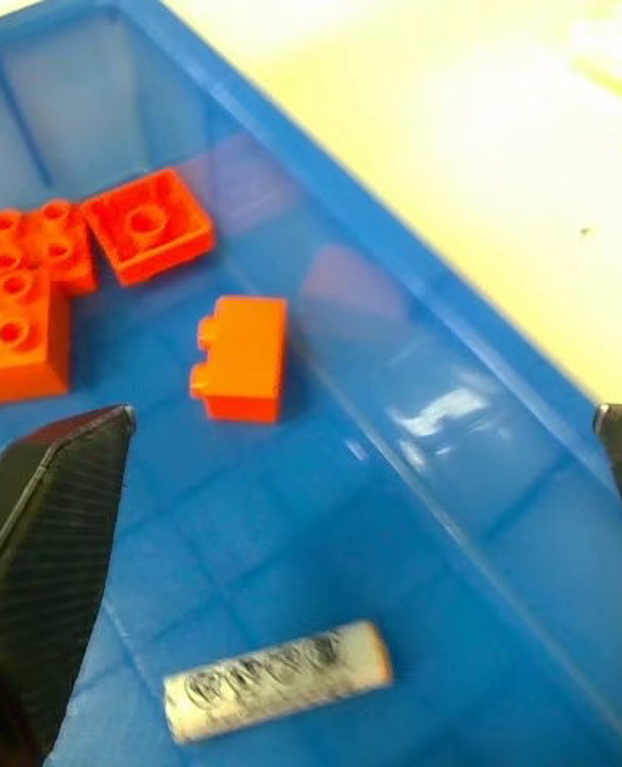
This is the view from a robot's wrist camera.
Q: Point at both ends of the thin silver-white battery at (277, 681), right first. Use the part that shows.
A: (386, 649) and (166, 714)
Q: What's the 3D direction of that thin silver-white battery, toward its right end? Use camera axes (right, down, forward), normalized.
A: (0.96, -0.24, 0.17)
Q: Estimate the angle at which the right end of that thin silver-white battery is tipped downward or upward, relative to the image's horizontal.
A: 16° up.
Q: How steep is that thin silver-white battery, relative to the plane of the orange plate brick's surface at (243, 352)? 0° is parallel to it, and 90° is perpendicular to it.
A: 3°.
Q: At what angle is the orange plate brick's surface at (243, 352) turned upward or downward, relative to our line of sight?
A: 28° up.
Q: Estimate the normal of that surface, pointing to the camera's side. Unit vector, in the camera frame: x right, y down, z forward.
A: (0.11, -0.42, -0.90)
